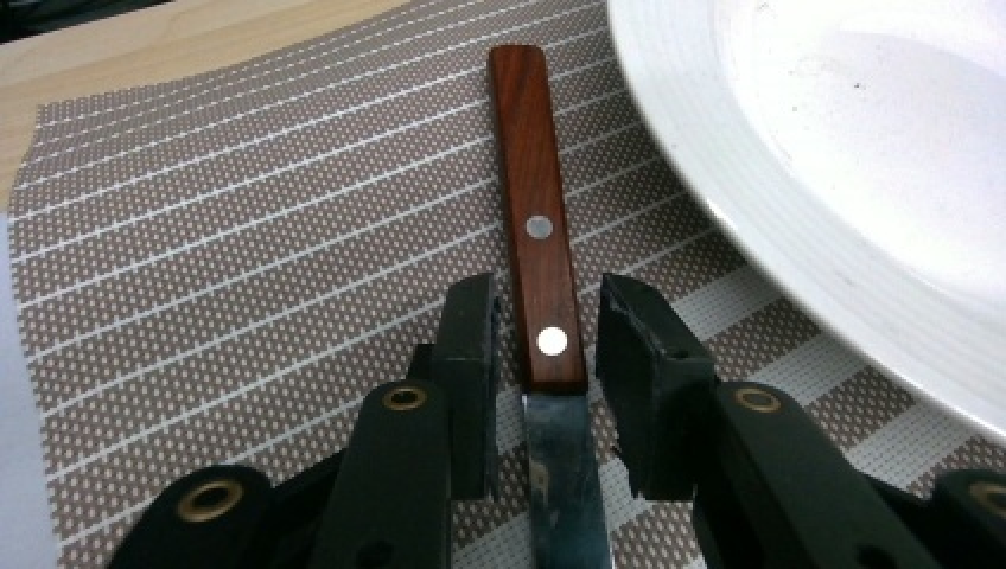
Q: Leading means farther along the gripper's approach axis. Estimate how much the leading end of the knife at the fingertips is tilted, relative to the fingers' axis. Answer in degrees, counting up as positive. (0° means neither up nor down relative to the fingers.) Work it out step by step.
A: Ends: upper (514, 44); lower (576, 568)
Axis, lower to upper (right, down, forward): (-0.08, -0.93, 0.36)
Fingers: (0.00, -0.32, 0.95)
Result: 50
